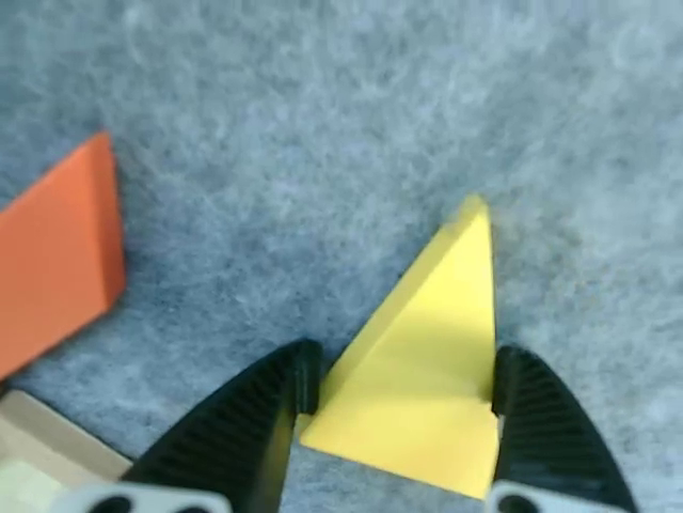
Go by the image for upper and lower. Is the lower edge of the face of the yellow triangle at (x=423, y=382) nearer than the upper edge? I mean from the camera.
No
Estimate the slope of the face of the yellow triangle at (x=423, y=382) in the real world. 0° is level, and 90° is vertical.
5 deg
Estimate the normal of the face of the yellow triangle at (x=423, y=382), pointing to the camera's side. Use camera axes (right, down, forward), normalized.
x=0.03, y=0.45, z=-0.89
